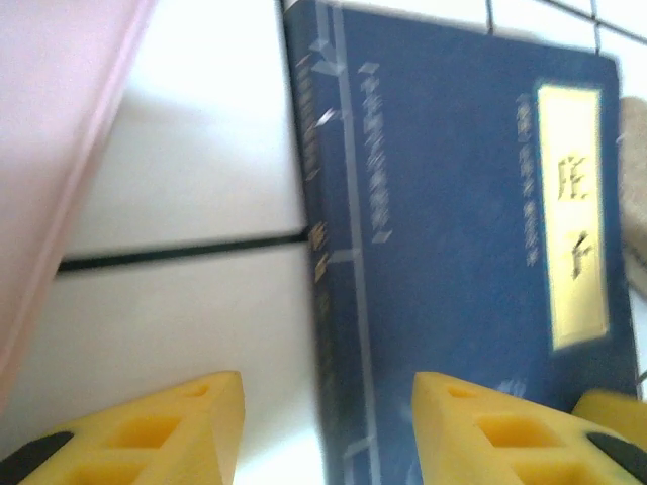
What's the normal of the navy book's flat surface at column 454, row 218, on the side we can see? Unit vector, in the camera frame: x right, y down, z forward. x=0.44, y=-0.03, z=-0.90
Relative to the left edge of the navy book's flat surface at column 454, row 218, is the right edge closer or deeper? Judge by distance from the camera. deeper
